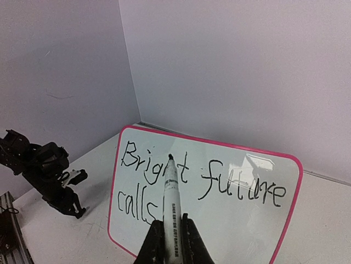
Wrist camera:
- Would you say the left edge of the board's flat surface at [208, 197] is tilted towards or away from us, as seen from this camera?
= Away
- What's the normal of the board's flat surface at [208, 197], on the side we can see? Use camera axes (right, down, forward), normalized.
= [-0.51, -0.11, -0.86]
